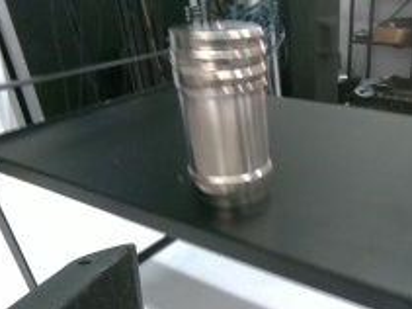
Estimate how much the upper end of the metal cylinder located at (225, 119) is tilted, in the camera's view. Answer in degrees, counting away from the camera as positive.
-18
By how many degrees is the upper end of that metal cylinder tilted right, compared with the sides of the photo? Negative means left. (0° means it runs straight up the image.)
-8
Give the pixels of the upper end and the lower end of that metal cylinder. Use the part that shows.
(212, 22) and (236, 207)
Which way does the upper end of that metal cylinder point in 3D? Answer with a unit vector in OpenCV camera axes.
(-0.13, -0.92, -0.36)
